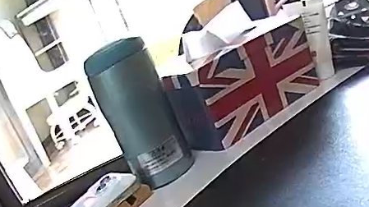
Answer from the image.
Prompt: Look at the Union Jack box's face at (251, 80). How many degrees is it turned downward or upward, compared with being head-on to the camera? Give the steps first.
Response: Normal (right, down, forward): (0.54, -0.01, -0.84)
Result: 1 degree upward

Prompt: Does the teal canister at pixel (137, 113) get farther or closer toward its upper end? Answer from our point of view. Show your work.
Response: Ends: upper (110, 42); lower (168, 183)
Axis, lower to upper (right, down, forward): (-0.38, -0.90, -0.19)
Result: closer

